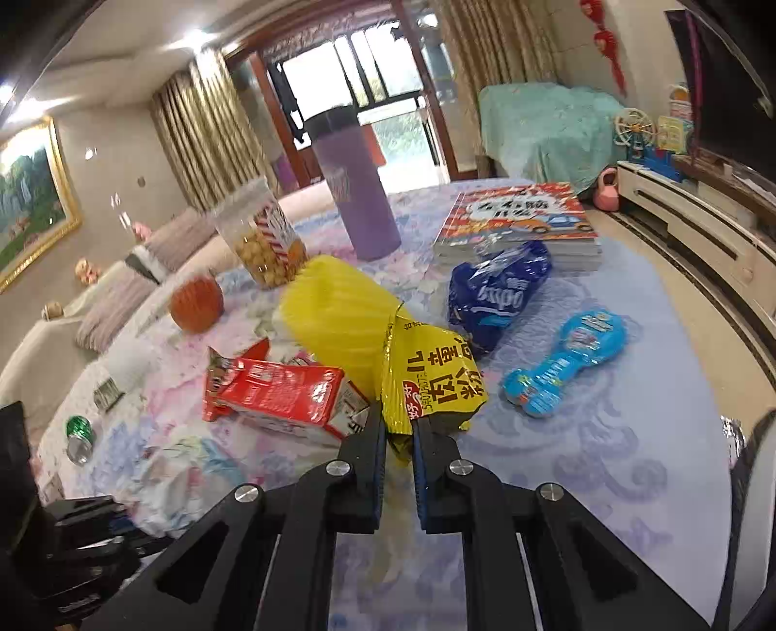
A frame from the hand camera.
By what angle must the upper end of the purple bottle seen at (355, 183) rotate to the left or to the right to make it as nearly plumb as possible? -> 0 deg
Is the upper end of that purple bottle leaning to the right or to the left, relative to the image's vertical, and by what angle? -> 20 deg left
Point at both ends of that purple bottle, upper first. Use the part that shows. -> (328, 110) and (381, 257)
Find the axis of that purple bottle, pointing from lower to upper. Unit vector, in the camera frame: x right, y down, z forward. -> (-0.30, -0.78, -0.54)
